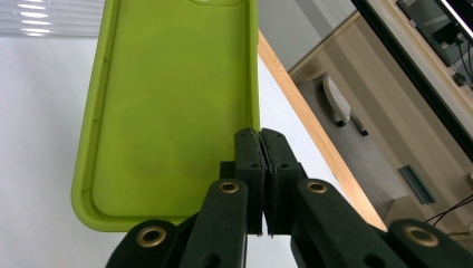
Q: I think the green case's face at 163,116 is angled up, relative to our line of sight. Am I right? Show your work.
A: Normal (right, down, forward): [0.06, -0.19, -0.98]
Result: yes
